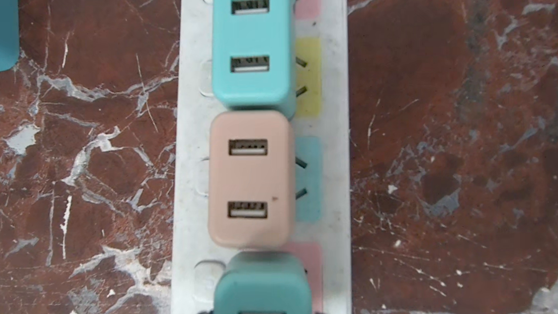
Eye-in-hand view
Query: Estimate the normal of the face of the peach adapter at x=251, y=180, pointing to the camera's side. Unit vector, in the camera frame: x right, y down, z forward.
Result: (-0.06, -0.04, -1.00)
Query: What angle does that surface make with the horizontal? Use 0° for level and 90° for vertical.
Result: 1°
